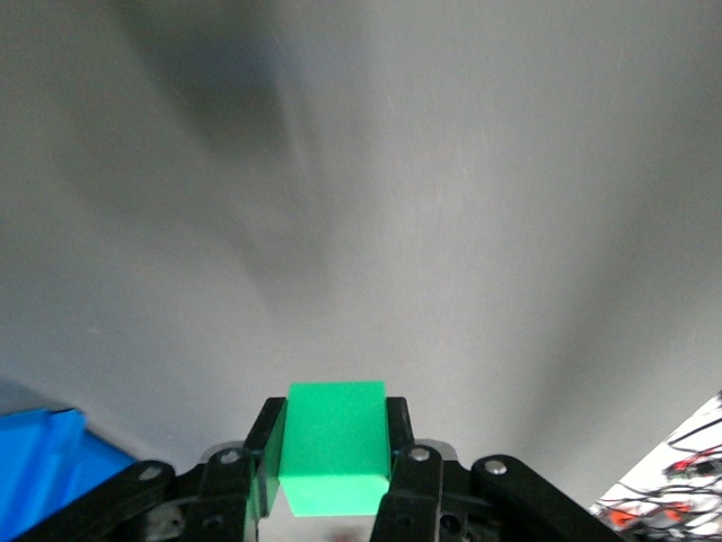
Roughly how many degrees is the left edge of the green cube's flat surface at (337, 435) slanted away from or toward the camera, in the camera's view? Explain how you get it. Normal (right, down, forward): [-0.04, -0.73, -0.68]
Result: Away from the camera by 5 deg.
